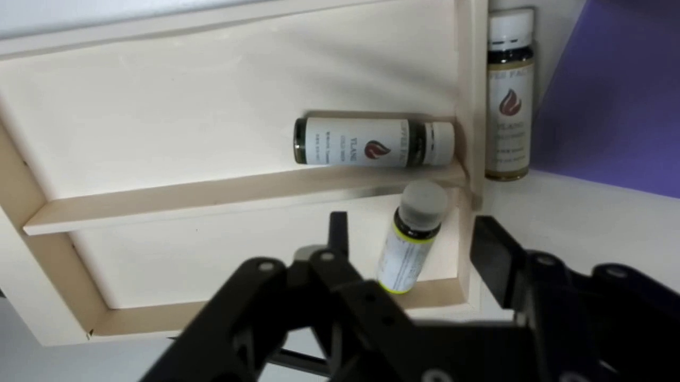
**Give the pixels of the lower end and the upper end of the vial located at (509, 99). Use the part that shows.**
(505, 180) and (514, 9)

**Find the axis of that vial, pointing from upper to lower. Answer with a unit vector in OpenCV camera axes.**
[0.14, 0.89, 0.43]

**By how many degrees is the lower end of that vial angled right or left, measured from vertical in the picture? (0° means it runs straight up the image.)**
left by 3°

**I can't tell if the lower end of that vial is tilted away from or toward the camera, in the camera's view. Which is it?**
away

